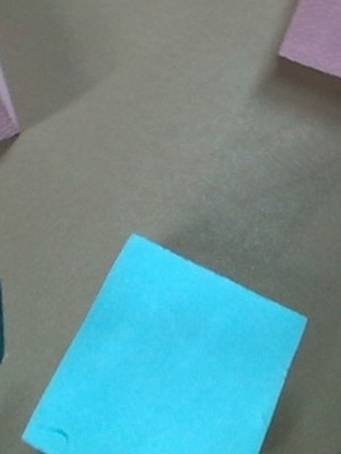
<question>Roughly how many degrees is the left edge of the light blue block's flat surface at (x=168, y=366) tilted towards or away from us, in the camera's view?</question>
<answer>2 degrees towards us.</answer>
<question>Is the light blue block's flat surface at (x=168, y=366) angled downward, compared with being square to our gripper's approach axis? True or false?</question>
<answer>False.</answer>
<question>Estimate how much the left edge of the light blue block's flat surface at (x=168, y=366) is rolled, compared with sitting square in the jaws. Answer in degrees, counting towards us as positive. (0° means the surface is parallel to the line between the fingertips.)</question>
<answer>7</answer>
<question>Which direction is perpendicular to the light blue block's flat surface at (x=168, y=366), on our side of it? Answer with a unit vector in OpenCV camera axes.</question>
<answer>(0.04, -0.21, -0.98)</answer>
